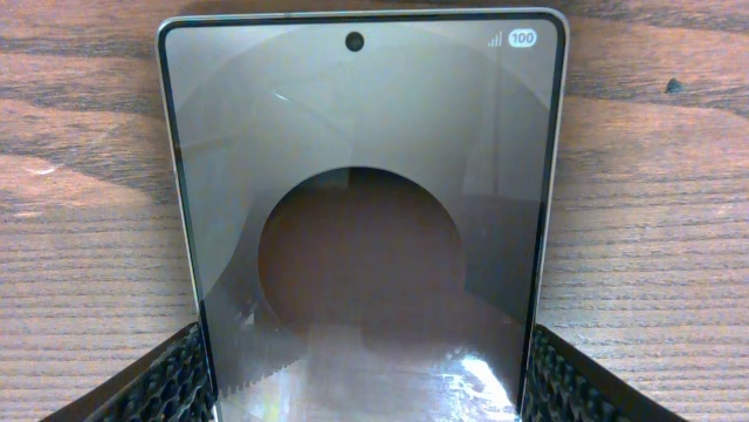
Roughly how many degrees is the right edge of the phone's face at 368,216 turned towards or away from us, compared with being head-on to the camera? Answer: towards by 2 degrees
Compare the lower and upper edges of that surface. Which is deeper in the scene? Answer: lower
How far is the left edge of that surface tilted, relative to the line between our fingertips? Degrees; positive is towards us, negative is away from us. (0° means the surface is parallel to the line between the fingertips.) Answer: 0
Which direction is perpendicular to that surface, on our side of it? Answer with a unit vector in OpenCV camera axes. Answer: (-0.01, 0.29, -0.96)
